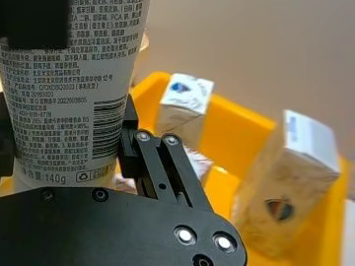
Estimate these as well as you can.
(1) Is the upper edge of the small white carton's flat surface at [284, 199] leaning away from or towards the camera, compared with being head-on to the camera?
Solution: Towards.
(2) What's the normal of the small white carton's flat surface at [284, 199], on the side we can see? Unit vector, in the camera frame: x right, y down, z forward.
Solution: (-0.31, 0.46, -0.83)
